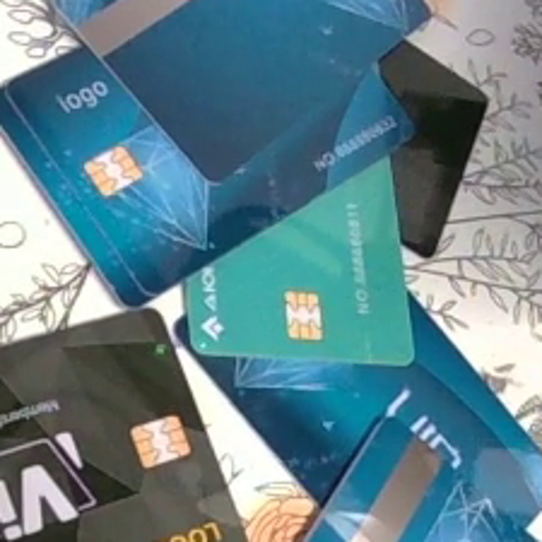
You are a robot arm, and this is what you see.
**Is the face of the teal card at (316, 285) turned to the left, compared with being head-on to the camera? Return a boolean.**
False

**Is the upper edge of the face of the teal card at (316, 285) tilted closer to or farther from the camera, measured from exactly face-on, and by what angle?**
Farther by 22°.

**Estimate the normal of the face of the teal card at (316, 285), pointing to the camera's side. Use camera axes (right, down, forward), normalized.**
[0.45, -0.34, -0.83]

